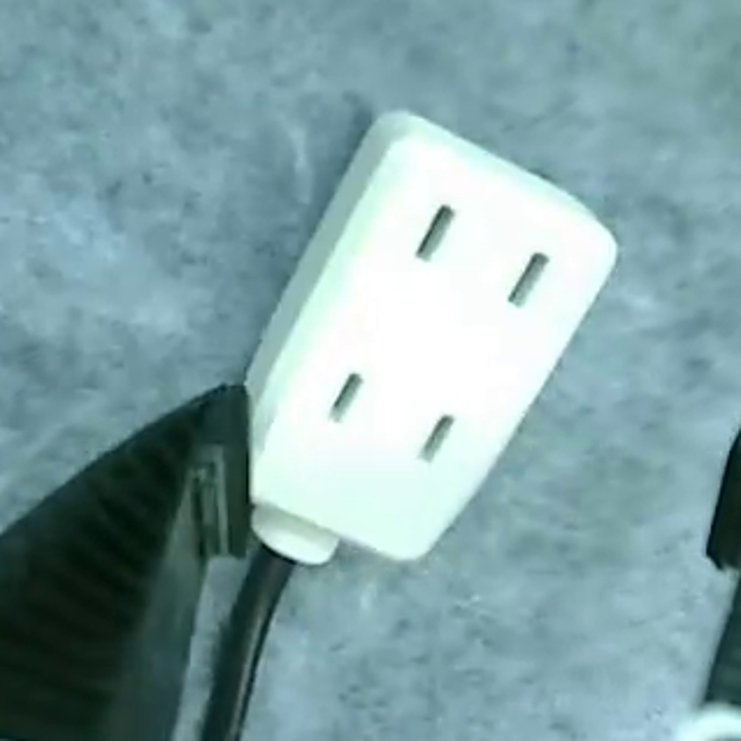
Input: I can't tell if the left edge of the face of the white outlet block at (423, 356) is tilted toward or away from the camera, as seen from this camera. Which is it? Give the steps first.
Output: Normal (right, down, forward): x=0.10, y=0.36, z=-0.93
Result: toward the camera
